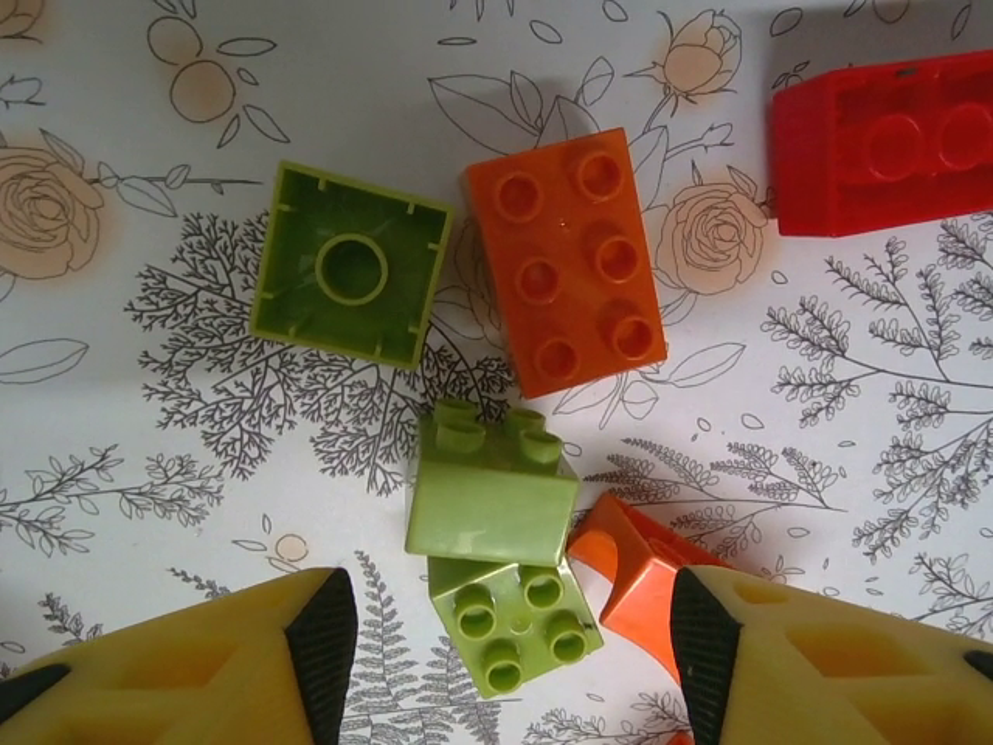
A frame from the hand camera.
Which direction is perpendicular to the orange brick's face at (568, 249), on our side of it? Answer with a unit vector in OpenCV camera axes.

[0.14, 0.21, -0.97]

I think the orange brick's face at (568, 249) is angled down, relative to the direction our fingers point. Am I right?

no

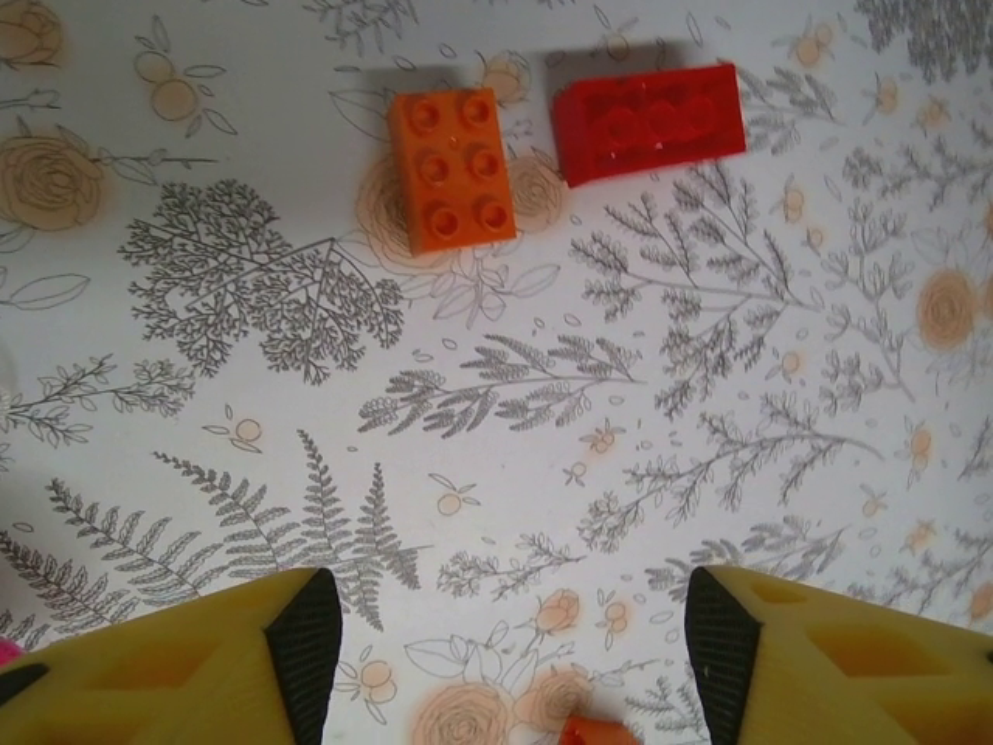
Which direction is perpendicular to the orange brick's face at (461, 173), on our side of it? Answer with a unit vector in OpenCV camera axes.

[0.28, 0.11, -0.95]

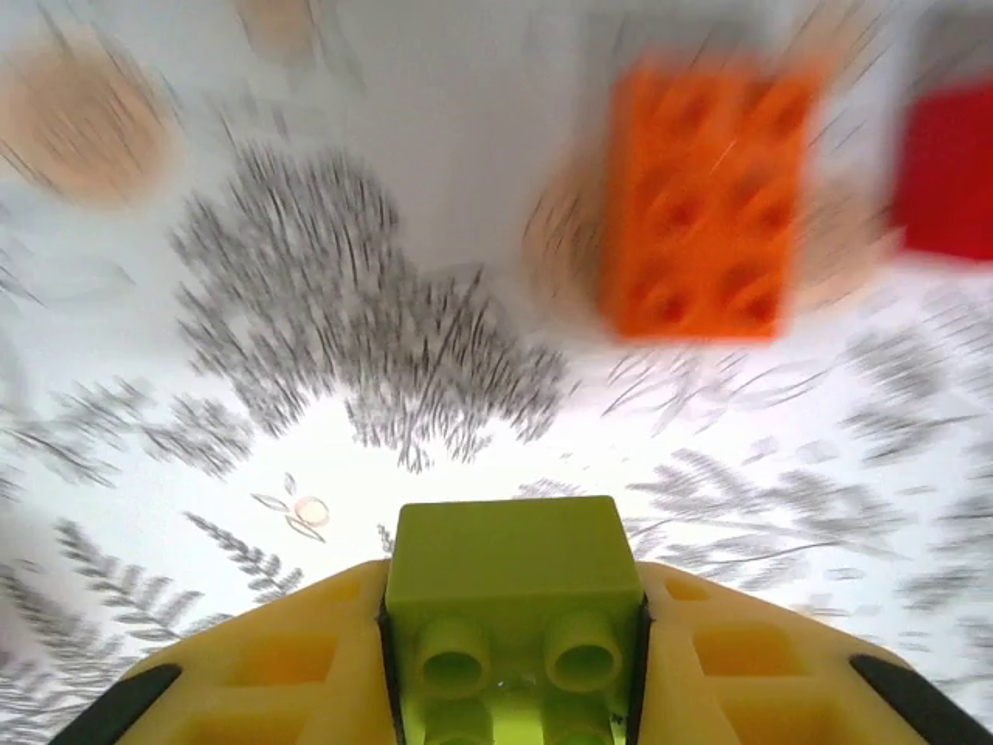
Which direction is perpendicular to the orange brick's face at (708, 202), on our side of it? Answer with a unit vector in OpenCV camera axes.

[0.02, 0.31, -0.95]

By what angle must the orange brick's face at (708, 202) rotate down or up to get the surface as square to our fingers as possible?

turn it down by 8 degrees

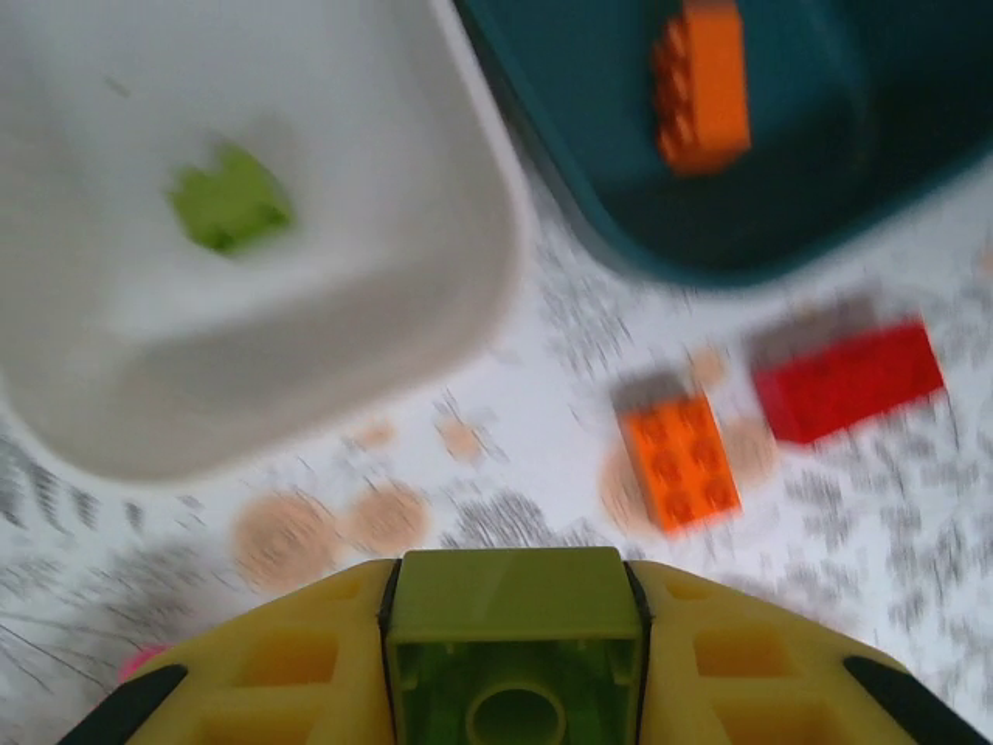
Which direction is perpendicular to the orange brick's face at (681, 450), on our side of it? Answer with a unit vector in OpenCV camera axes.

[0.06, 0.00, -1.00]

